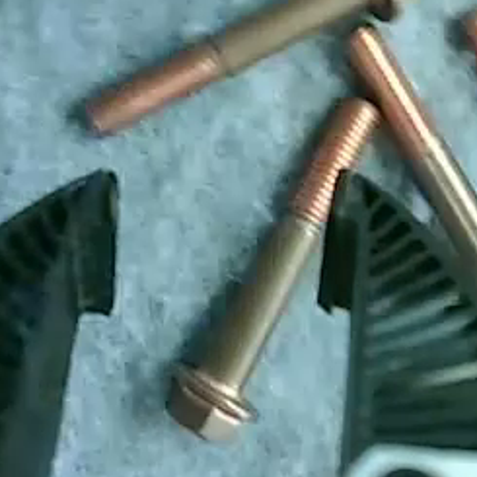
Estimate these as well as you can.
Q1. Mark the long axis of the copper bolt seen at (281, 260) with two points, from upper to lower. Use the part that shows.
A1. (364, 102) and (192, 431)

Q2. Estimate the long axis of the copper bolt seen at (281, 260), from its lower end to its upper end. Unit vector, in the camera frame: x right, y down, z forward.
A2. x=0.49, y=-0.87, z=0.04

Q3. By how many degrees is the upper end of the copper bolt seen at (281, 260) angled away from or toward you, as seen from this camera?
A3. 3° away from me.

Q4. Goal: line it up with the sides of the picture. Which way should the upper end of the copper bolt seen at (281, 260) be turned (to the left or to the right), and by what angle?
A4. Turn it 28° to the left.

